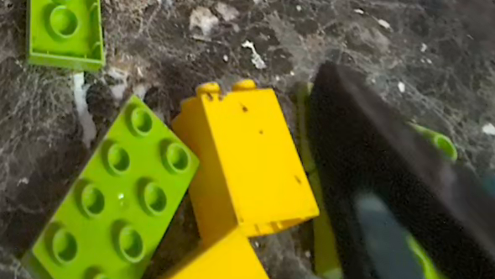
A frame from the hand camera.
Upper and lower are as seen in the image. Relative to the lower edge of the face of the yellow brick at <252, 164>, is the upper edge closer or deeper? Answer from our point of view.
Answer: deeper
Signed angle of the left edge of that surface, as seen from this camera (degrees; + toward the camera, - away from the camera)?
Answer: 28
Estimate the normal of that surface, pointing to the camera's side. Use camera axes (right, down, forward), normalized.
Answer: x=0.45, y=-0.30, z=-0.84
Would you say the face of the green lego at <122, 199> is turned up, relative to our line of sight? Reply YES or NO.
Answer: YES
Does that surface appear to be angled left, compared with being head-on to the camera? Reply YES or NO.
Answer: NO
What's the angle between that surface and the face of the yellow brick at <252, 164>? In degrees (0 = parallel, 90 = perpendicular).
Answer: 1 deg
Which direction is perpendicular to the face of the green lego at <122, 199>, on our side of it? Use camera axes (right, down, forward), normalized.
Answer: x=0.46, y=-0.29, z=-0.84
